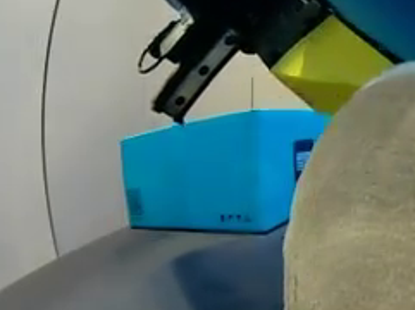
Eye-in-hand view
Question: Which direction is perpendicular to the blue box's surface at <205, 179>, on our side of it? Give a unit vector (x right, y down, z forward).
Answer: x=-0.69, y=0.13, z=-0.71

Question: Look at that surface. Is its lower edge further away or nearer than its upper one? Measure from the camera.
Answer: further away

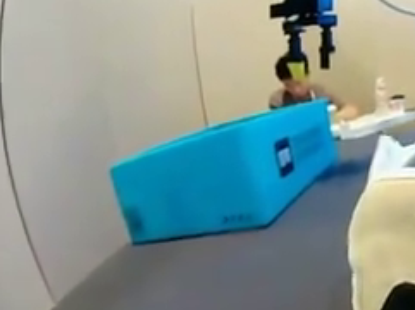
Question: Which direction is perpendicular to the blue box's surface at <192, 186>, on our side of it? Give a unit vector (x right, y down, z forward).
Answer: x=-0.55, y=0.27, z=-0.79

